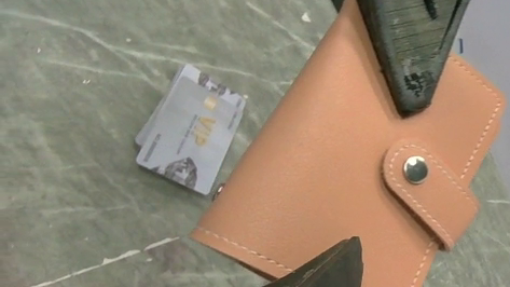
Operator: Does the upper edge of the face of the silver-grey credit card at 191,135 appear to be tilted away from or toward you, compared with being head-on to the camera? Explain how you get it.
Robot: Normal (right, down, forward): x=0.50, y=-0.33, z=-0.80
Result: Away from me
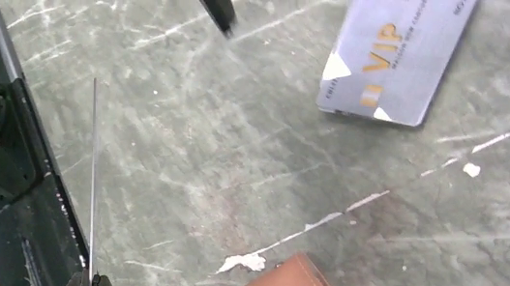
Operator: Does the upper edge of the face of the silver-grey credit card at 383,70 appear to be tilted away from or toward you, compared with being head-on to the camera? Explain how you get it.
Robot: Normal (right, down, forward): x=-0.30, y=-0.19, z=-0.93
Result: Away from me
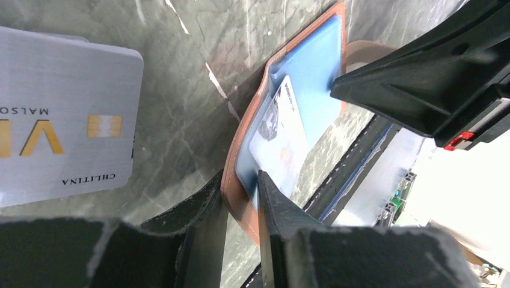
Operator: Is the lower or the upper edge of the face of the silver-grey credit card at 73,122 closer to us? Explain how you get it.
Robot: Normal (right, down, forward): x=0.70, y=0.40, z=-0.59
Result: The upper edge
